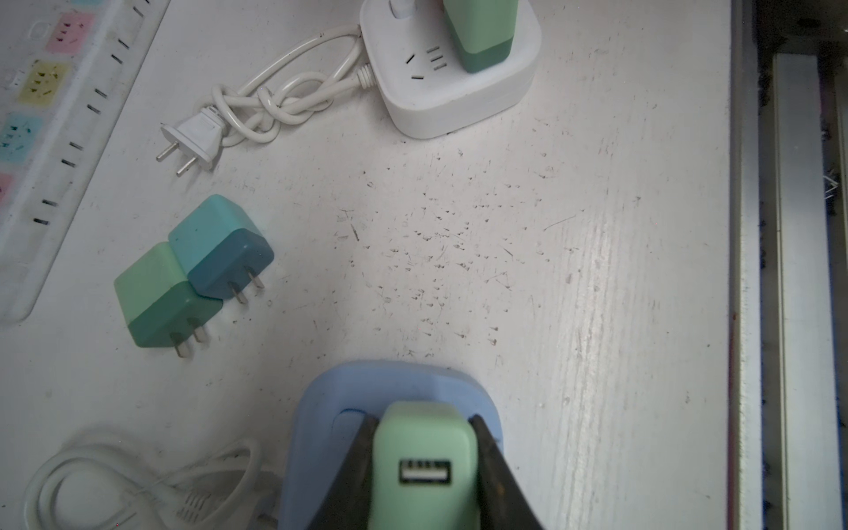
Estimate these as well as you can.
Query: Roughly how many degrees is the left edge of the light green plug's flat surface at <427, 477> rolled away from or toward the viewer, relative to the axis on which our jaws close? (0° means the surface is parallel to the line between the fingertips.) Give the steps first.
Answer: Normal (right, down, forward): (0.05, -0.15, -0.99)
Line between the fingertips: (1.00, 0.00, 0.02)
Result: 2° toward
